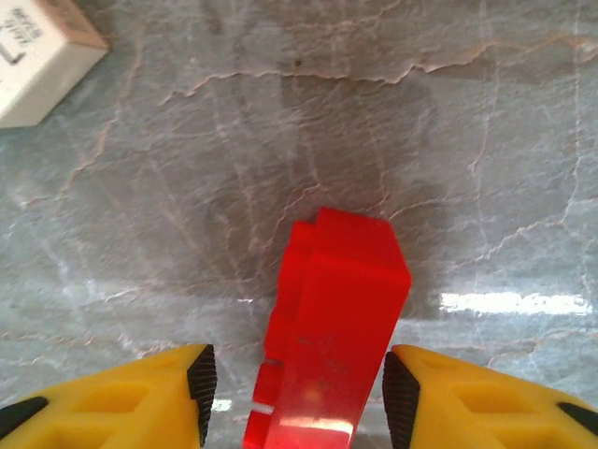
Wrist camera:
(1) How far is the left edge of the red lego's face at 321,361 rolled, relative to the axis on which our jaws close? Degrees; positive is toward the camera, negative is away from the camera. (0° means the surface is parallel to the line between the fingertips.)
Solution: -5
